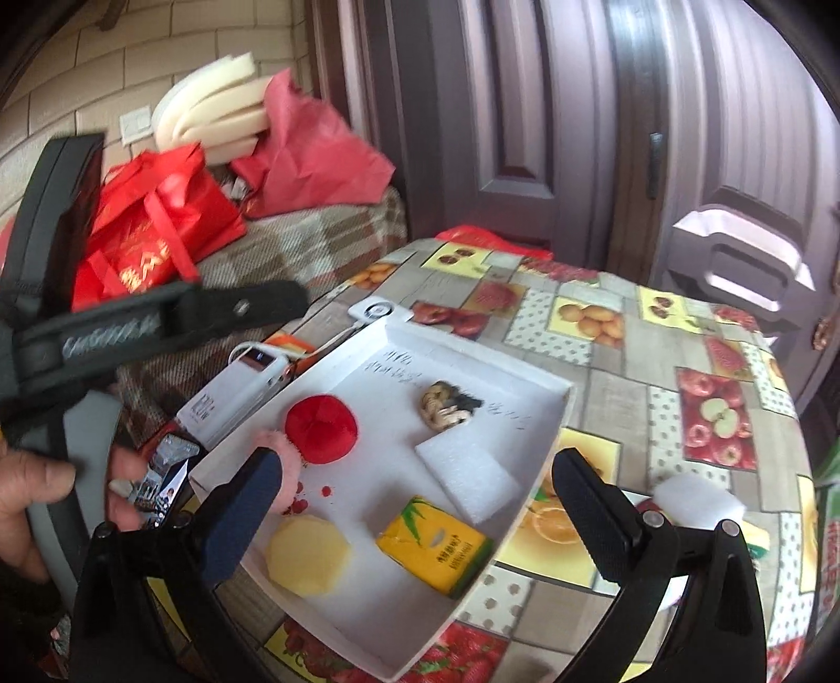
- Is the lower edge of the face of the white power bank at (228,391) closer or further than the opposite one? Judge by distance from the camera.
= closer
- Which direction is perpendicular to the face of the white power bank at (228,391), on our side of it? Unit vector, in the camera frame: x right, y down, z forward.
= (-0.01, -0.77, -0.64)
